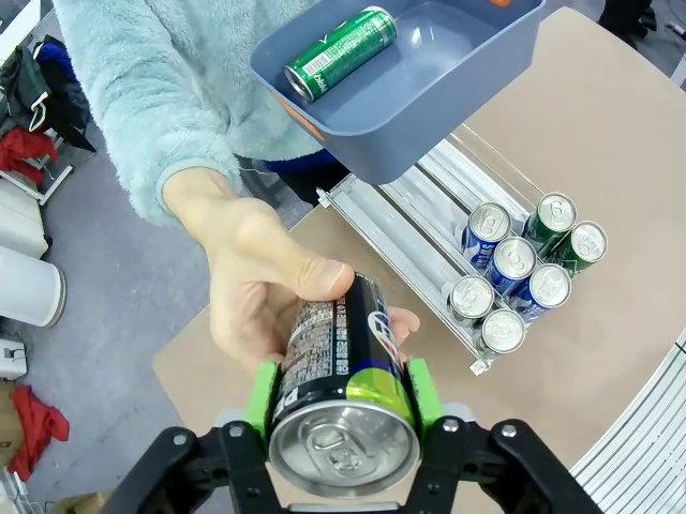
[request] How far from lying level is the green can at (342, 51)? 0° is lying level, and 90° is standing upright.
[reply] 0°
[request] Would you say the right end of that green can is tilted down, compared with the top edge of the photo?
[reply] No
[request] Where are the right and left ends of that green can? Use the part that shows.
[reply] (392, 16) and (295, 89)
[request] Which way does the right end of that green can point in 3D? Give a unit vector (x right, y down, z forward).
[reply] [0.73, -0.68, 0.02]
